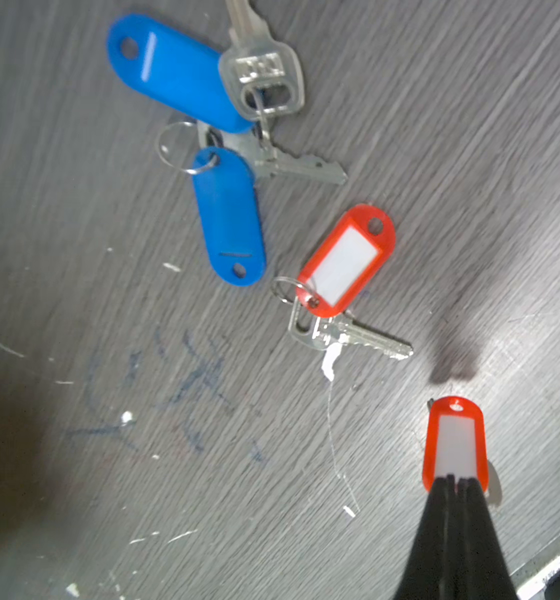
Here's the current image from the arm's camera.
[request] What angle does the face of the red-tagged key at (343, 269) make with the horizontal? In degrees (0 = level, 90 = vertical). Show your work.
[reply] Normal (right, down, forward): [-0.47, 0.30, -0.83]
Up: [-0.47, 0.33, -0.82]
Result: 2 deg.
